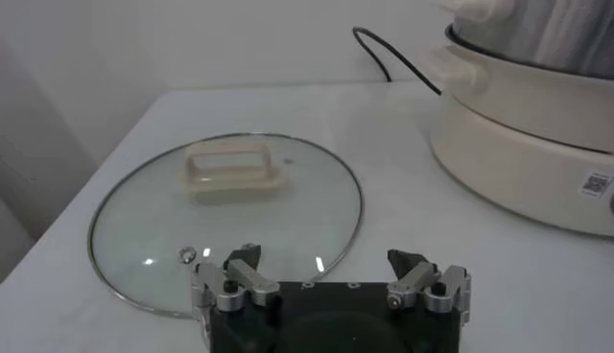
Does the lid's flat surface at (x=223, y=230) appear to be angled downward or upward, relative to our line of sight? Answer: up
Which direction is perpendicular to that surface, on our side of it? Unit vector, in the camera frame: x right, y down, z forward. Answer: [0.00, -0.81, -0.59]
